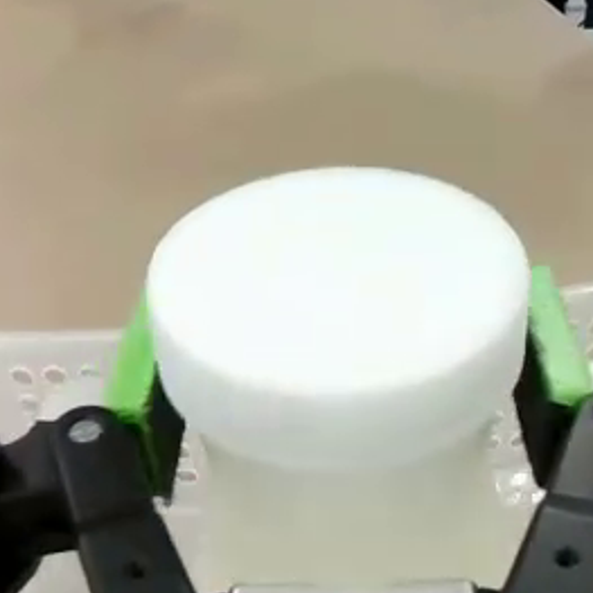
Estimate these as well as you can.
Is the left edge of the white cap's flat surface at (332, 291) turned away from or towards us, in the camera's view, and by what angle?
5 deg away
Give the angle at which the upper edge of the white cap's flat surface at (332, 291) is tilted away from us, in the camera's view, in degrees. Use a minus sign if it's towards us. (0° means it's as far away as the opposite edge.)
51
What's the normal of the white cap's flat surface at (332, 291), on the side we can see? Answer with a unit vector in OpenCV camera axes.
[-0.07, -0.77, -0.63]
